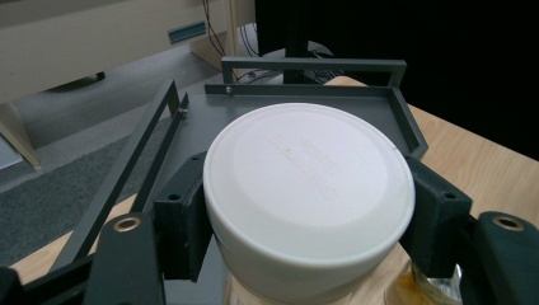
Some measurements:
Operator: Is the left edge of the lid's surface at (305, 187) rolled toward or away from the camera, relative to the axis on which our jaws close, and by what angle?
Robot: 3 deg toward
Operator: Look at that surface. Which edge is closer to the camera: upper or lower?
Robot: lower
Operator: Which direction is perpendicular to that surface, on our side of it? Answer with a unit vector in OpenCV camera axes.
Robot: [0.05, -0.70, -0.71]
